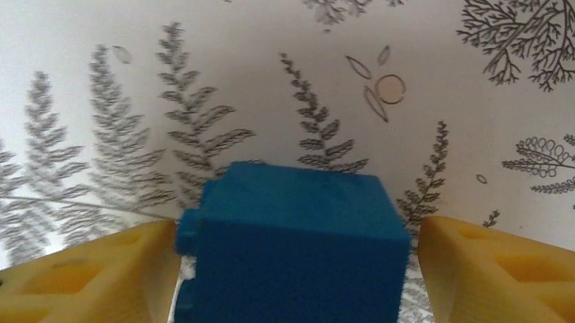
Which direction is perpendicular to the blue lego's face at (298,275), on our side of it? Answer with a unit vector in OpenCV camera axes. [-0.04, 0.27, -0.96]
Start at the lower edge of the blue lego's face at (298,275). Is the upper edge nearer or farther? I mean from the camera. nearer
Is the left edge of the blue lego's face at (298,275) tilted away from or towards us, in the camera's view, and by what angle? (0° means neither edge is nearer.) away by 1 degree
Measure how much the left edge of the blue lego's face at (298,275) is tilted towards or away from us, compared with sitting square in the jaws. away by 1 degree
